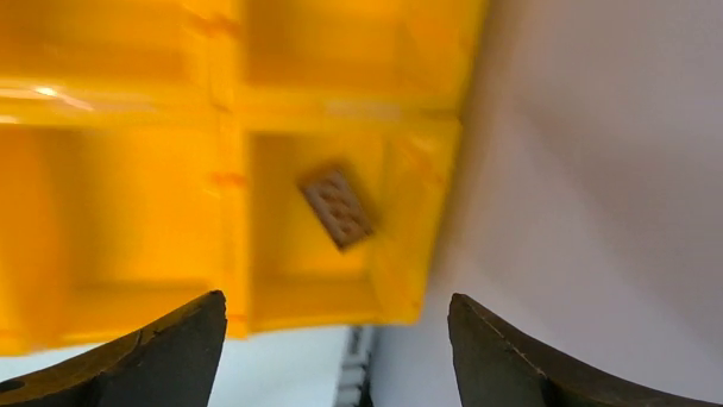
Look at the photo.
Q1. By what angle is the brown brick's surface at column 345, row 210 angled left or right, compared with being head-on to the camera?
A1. 11 degrees right.

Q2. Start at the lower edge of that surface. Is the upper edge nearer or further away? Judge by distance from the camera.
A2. Nearer.

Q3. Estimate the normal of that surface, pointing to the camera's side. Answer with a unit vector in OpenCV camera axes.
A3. x=0.22, y=0.33, z=-0.92

